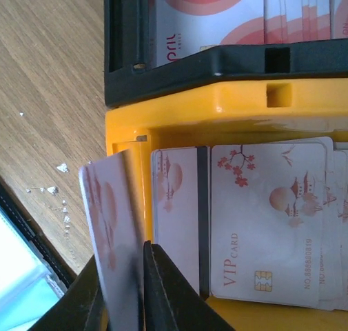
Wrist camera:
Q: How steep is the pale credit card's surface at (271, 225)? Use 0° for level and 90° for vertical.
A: 4 degrees
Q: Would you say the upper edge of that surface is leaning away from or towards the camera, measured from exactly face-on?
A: Towards
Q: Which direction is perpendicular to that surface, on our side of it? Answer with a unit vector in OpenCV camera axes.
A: x=0.03, y=0.10, z=-0.99
